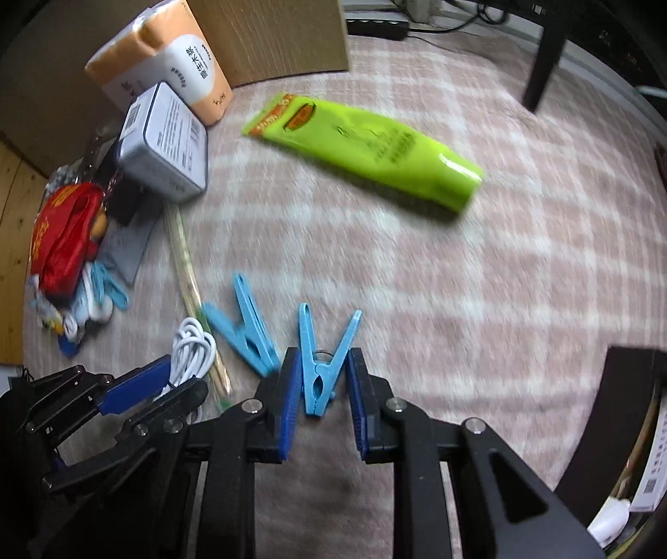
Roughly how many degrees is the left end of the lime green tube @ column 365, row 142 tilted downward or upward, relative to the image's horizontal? 20 deg upward.
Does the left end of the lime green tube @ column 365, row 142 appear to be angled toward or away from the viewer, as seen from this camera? Away from the viewer.
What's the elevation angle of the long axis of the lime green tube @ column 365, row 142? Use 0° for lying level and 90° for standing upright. 5 deg.
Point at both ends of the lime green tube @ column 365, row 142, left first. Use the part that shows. column 247, row 110 and column 474, row 194
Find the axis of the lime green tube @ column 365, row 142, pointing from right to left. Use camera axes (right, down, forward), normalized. x=-0.80, y=-0.52, z=0.30
